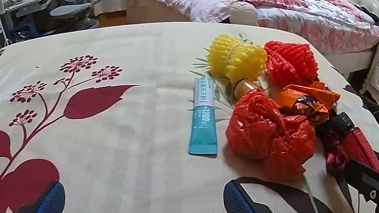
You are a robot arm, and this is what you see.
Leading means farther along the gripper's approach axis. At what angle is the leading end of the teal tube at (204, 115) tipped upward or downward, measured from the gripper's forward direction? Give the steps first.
Ends: upper (204, 76); lower (202, 154)
Axis, lower to upper (right, down, forward): x=0.05, y=-0.72, z=0.69
Fingers: x=-0.21, y=-0.18, z=0.96
Result: up by 37°
